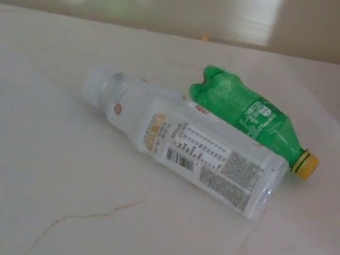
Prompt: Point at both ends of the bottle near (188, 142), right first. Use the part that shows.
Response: (271, 198) and (89, 74)

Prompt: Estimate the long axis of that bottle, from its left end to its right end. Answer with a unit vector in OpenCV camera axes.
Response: [0.78, 0.53, -0.33]

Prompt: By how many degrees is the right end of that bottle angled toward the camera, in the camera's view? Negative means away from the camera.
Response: 17

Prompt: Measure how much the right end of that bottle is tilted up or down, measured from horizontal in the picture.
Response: Down by 34 degrees

